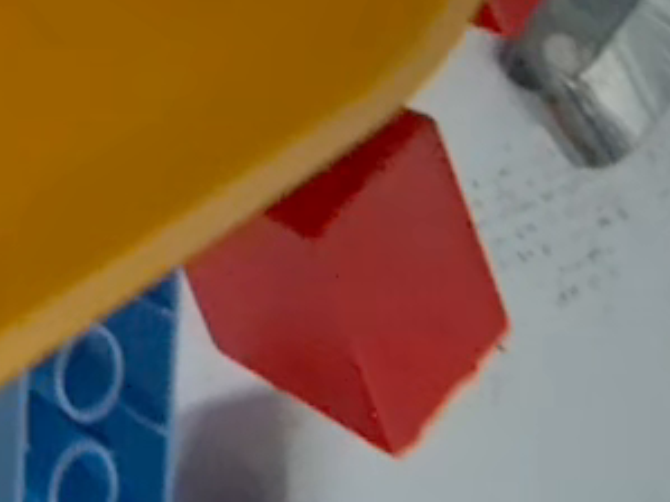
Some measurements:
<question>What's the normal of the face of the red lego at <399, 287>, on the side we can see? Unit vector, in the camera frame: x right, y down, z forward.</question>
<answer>(0.76, 0.33, -0.56)</answer>
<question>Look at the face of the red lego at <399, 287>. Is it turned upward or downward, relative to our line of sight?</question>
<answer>down</answer>
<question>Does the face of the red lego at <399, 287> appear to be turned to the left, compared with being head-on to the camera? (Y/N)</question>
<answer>N</answer>
